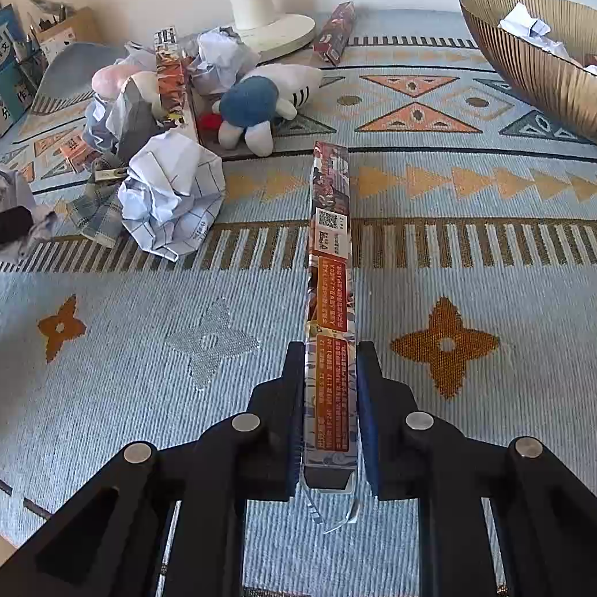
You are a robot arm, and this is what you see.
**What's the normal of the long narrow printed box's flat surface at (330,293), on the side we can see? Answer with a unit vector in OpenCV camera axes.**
x=0.17, y=-0.51, z=-0.84

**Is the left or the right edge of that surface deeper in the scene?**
right

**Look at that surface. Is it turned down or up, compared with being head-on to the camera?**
up

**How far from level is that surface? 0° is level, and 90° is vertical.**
20 degrees

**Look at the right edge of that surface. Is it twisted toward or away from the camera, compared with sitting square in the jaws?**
away

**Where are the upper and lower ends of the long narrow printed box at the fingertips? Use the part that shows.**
(330,142) and (330,490)

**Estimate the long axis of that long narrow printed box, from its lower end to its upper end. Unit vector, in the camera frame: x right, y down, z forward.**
x=0.05, y=-0.85, z=0.52

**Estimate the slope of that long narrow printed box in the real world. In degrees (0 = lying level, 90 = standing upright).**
2 degrees

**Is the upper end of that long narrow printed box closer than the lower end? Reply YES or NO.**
NO

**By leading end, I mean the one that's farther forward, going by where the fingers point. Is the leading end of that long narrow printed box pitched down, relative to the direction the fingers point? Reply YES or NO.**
NO

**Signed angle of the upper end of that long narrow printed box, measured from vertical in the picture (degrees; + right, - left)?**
0

